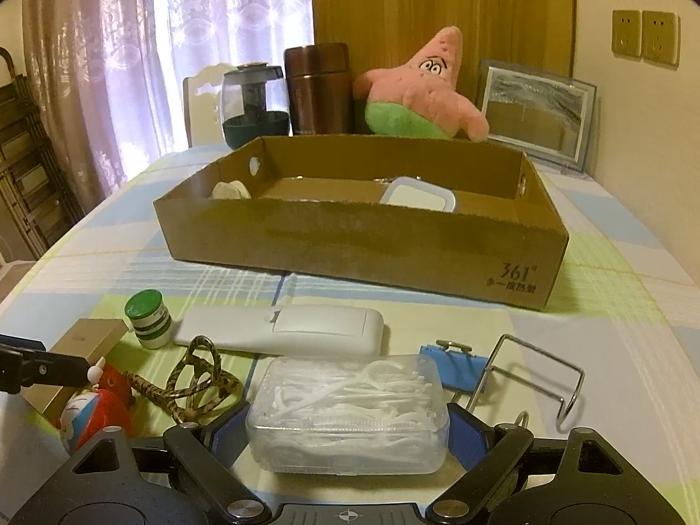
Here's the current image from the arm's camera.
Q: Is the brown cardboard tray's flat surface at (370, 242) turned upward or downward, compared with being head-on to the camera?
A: Downward.
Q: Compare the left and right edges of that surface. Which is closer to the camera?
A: The right edge.
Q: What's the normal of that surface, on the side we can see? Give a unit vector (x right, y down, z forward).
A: (-0.27, 0.55, -0.79)
